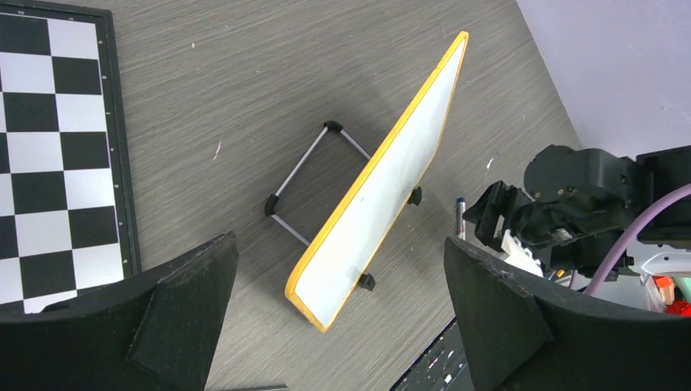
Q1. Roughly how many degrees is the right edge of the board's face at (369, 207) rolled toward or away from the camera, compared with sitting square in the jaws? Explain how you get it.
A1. Normal (right, down, forward): [0.84, 0.45, -0.30]
Line between the fingertips: [1.00, 0.00, 0.00]
Result: 57 degrees away.

